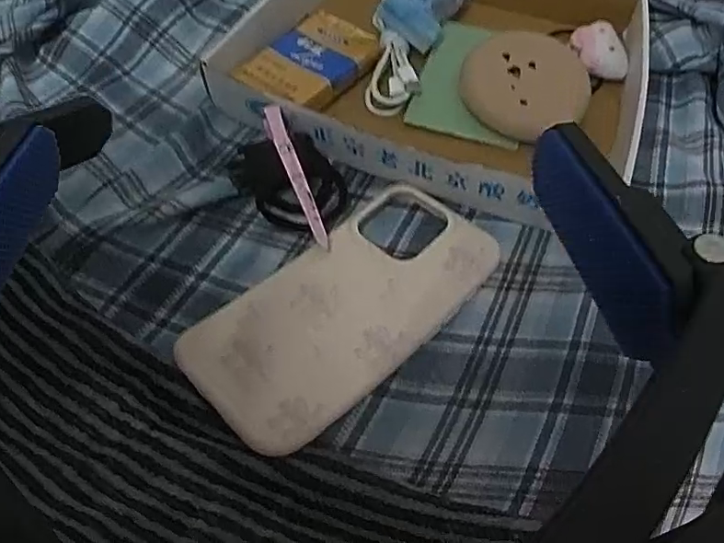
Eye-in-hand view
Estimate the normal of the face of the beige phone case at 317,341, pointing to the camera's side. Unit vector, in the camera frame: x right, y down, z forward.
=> (0.00, -0.54, -0.84)
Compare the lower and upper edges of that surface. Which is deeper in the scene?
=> the upper edge
